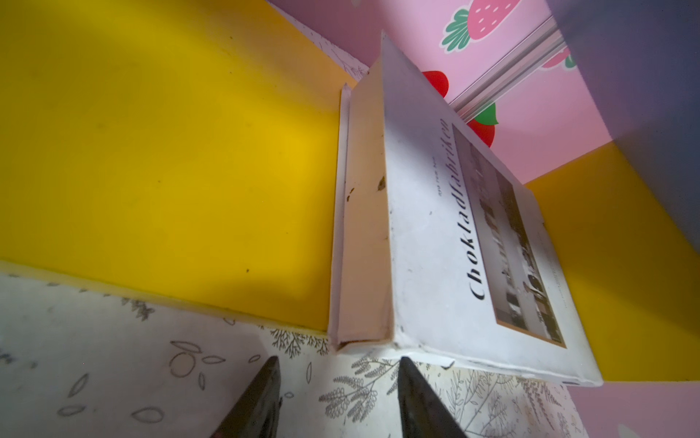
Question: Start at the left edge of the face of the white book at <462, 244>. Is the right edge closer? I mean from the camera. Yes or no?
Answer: no

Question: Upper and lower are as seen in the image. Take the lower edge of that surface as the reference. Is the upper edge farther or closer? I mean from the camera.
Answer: farther

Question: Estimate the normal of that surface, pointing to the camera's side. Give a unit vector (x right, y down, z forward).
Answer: x=0.62, y=-0.38, z=-0.69

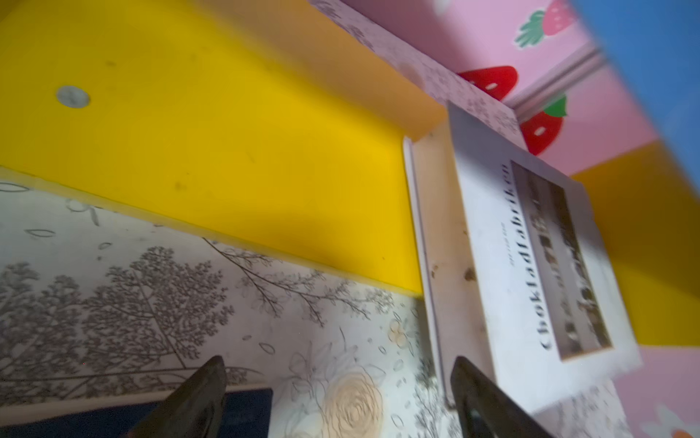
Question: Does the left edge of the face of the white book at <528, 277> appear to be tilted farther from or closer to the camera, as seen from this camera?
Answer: closer to the camera

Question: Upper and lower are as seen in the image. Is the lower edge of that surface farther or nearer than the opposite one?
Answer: nearer

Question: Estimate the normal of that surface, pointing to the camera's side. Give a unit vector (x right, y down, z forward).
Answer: x=0.51, y=-0.32, z=-0.80

